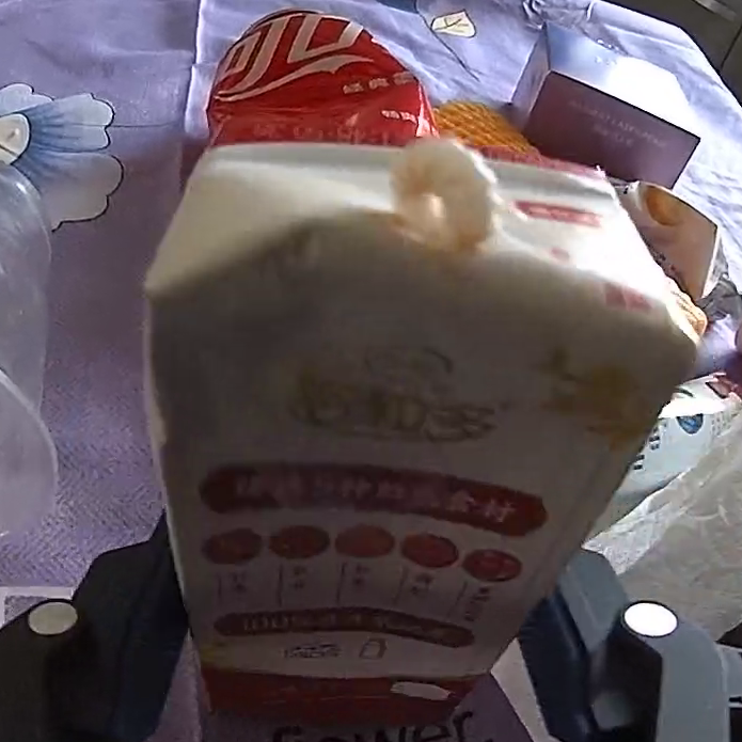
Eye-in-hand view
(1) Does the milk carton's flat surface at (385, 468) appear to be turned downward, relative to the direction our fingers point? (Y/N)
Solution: Y
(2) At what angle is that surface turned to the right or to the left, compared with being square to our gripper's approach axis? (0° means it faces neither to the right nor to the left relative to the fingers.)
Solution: 2° left
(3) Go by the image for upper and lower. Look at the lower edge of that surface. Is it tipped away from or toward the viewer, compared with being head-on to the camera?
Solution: away
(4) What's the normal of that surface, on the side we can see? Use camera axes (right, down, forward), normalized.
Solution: (0.00, 0.65, -0.76)
